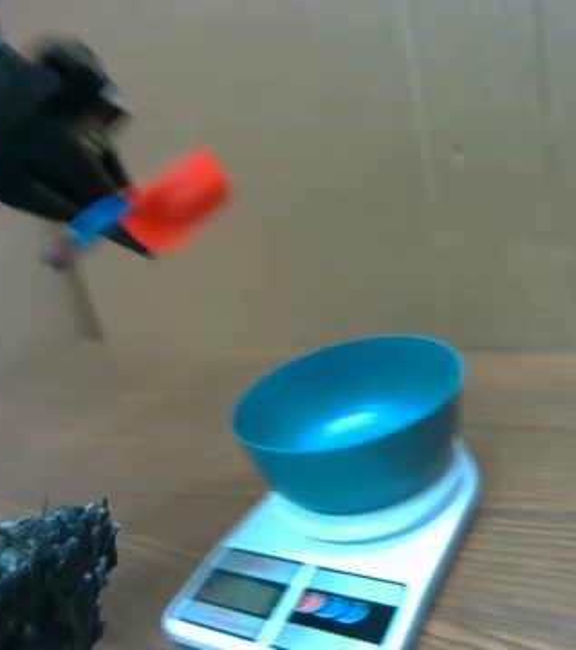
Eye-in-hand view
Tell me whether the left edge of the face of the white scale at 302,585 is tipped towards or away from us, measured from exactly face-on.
away
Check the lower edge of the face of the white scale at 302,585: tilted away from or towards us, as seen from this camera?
towards
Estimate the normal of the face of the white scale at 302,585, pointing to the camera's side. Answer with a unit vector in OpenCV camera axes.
[-0.31, -0.88, -0.37]
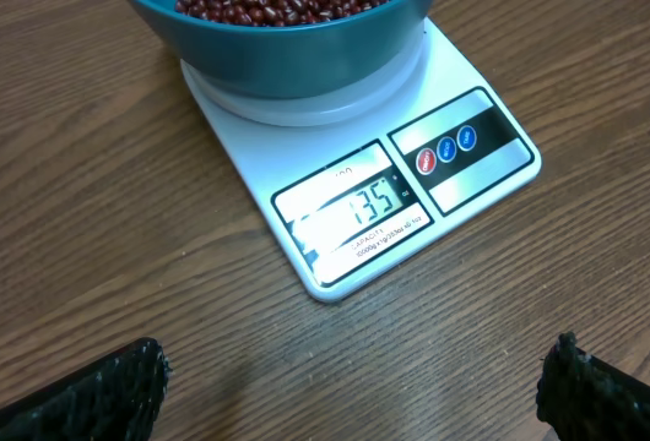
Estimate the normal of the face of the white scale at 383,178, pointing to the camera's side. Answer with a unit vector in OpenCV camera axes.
[0.00, -0.28, -0.96]
